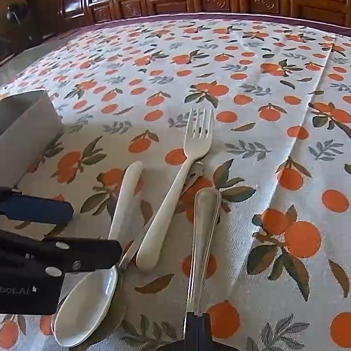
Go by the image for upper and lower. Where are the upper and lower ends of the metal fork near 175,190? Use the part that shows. 211,110 and 142,271
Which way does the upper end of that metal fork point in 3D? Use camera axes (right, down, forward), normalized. x=0.30, y=-0.67, z=0.68
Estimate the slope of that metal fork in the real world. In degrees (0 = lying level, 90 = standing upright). 3°
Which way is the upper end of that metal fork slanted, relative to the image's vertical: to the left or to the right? Right
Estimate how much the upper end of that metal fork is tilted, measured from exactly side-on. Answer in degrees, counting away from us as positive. 45
